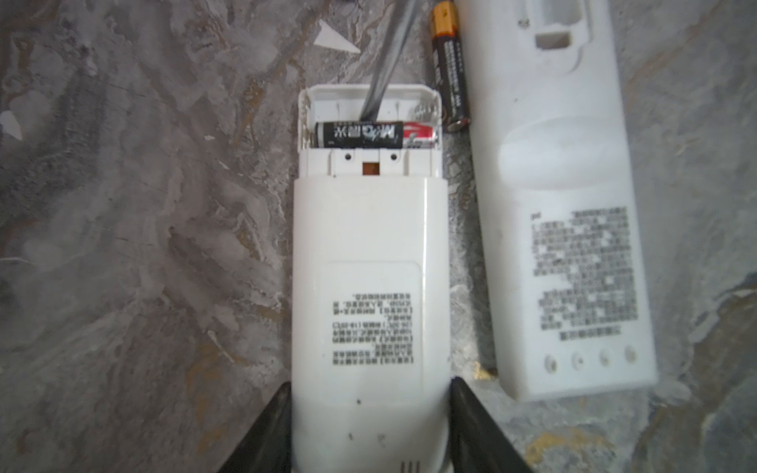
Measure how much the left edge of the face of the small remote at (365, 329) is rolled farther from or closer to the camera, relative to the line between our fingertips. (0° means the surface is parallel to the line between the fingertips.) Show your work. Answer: Normal (right, down, forward): x=0.06, y=-0.08, z=-0.99
Line between the fingertips: x=1.00, y=0.00, z=0.04
Result: 1 degree closer
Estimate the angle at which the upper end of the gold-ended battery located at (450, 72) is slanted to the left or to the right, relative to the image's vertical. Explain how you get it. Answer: Ends: upper (442, 1); lower (457, 130)
Result: 7 degrees left
